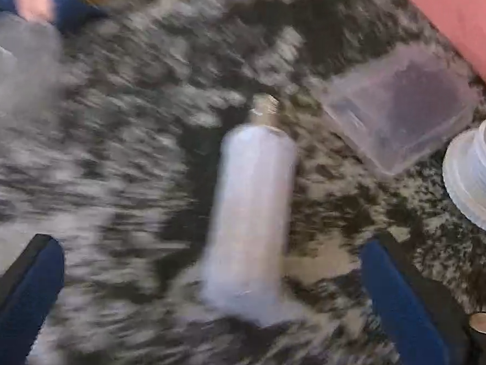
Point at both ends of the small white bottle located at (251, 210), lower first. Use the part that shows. (238, 325) and (260, 94)
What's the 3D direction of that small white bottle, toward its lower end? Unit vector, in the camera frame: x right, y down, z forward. x=-0.09, y=0.88, z=-0.46
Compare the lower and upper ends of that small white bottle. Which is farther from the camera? Upper.
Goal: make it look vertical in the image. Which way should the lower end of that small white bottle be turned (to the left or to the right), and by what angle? Turn it right by 5°.
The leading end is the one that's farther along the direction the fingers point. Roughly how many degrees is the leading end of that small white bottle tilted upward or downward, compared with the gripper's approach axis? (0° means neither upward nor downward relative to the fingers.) Up by 38°.
